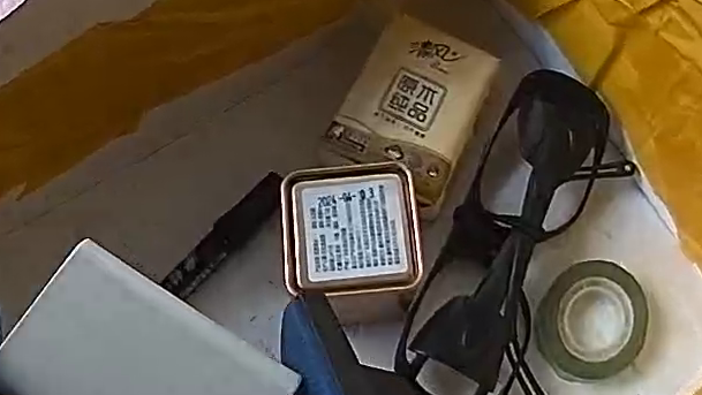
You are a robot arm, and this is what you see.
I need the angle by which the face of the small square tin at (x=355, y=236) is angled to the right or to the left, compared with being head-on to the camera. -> 2 degrees right
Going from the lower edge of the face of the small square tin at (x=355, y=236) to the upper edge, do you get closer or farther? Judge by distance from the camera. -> farther
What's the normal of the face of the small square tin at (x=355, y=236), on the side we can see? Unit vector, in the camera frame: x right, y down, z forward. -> [0.02, -0.36, -0.93]
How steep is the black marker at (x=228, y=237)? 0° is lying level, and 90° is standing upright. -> 2 degrees
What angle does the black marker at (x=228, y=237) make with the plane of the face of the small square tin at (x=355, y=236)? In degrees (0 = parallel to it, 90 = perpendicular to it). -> 1 degree
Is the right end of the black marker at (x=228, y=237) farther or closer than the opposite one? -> farther
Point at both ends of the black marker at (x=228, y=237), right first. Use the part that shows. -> (x=285, y=179) and (x=170, y=293)
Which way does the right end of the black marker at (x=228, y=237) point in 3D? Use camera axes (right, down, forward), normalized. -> [0.65, -0.69, 0.31]
